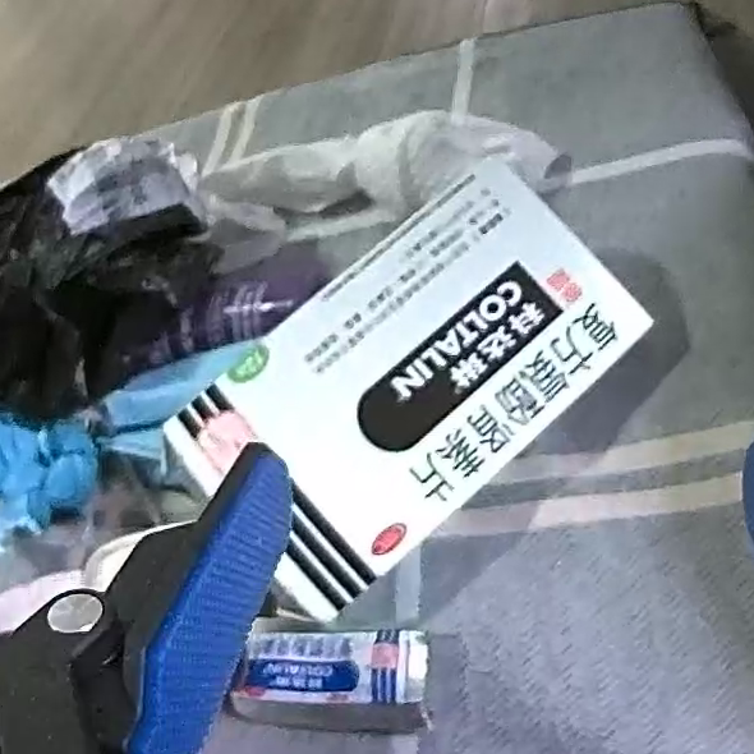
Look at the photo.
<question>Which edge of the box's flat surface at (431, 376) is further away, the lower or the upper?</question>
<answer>upper</answer>
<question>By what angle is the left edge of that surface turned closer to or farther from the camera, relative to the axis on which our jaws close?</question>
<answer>7 degrees closer</answer>
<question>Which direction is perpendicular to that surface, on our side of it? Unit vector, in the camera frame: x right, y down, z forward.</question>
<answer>x=-0.06, y=-0.18, z=-0.98</answer>
